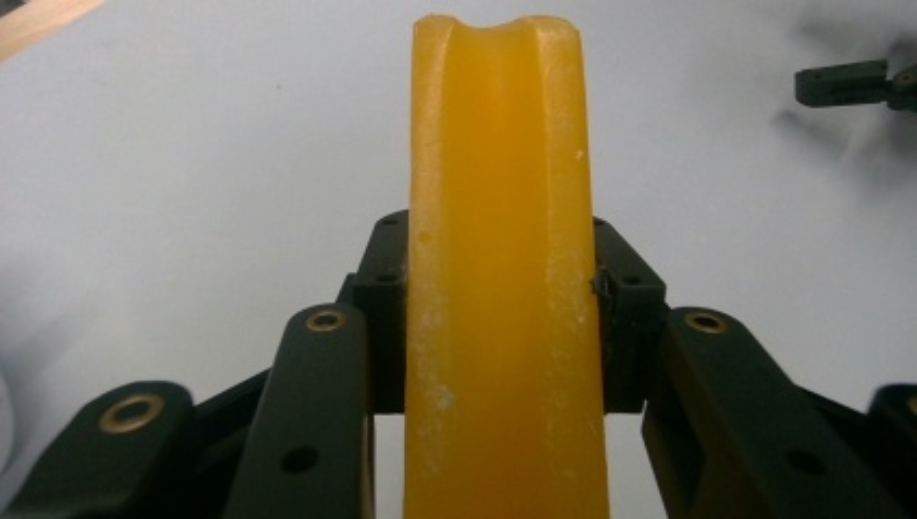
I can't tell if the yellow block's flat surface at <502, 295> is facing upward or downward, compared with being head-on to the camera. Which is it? Up
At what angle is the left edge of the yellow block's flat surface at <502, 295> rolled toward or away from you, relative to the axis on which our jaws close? 1 degree toward
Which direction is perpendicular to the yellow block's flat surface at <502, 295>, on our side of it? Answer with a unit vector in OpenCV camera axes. (0.02, -0.22, -0.98)
